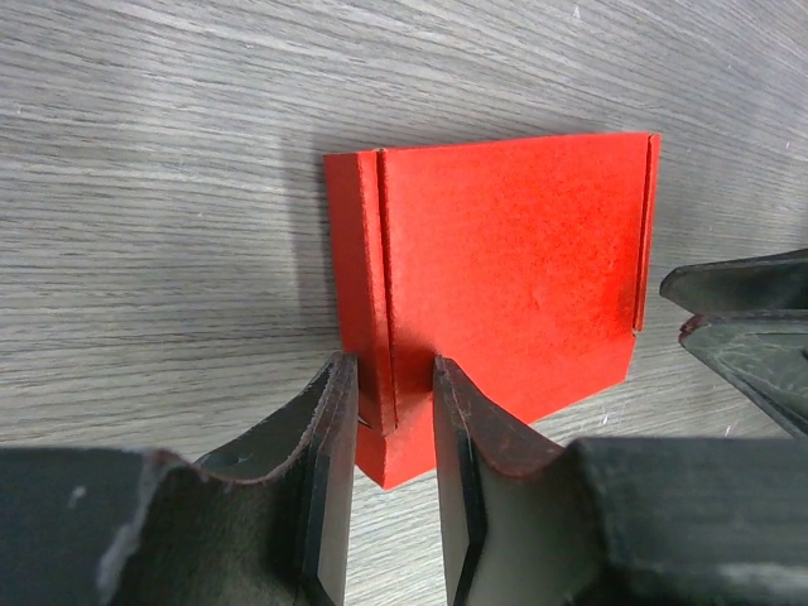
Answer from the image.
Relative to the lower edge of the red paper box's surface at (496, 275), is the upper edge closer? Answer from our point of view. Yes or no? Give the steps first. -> Normal (right, down, forward): [0.56, 0.24, -0.80]
Result: yes
